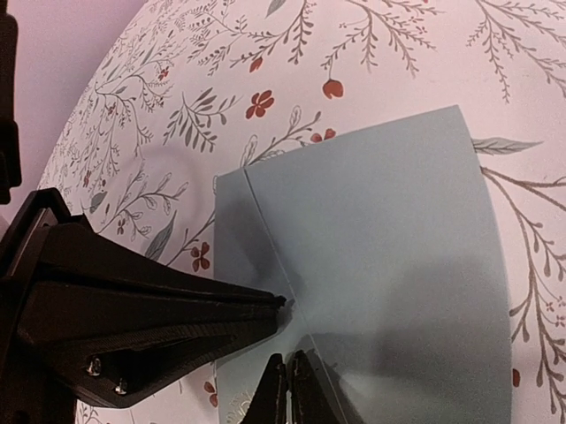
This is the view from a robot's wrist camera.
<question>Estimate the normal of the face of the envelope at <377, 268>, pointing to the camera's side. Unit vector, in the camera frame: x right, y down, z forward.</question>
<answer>x=-0.52, y=-0.27, z=-0.81</answer>
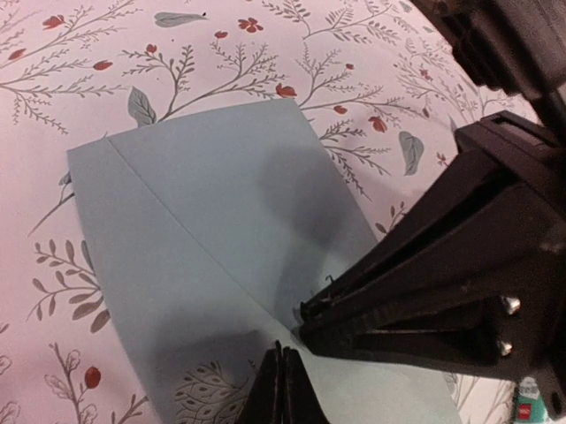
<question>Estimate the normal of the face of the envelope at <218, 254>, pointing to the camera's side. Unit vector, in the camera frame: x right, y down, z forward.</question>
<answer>x=0.31, y=-0.37, z=-0.88</answer>
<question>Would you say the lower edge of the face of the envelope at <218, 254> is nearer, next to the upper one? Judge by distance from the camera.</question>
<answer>Yes.</answer>
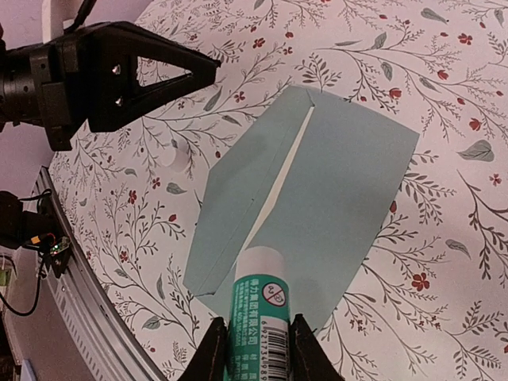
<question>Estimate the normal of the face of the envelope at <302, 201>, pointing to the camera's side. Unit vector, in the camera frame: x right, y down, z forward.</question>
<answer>x=-0.43, y=-0.23, z=-0.87</answer>
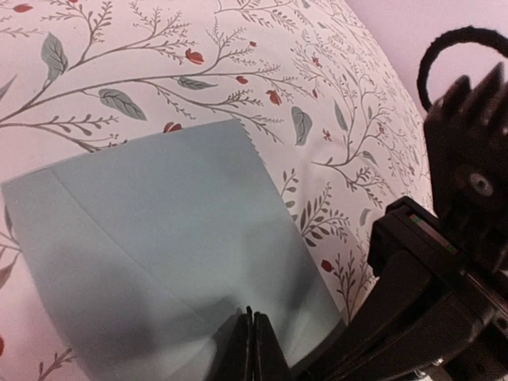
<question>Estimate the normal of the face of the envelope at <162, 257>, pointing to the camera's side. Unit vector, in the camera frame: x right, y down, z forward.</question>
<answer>x=0.59, y=-0.32, z=-0.74</answer>
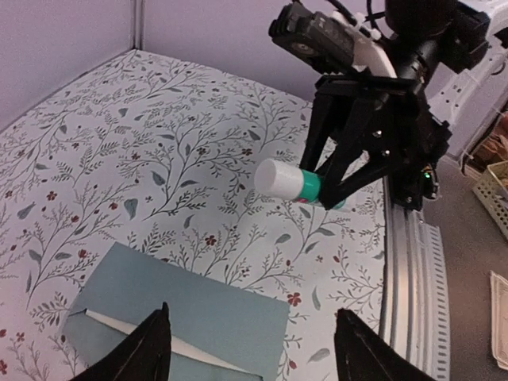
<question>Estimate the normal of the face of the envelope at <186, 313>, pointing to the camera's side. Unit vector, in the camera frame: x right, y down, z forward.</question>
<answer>x=0.21, y=-0.64, z=-0.73</answer>
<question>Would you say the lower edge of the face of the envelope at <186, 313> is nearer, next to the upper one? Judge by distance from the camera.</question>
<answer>Yes.</answer>
